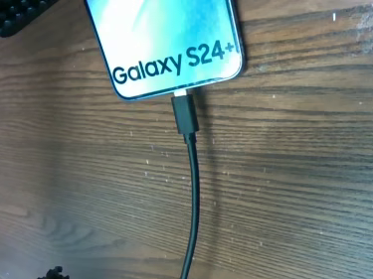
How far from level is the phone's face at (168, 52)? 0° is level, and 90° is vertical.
9°

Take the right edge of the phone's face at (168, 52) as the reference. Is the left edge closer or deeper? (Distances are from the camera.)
deeper

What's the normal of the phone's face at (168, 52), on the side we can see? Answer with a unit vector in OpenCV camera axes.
[-0.52, 0.30, -0.80]

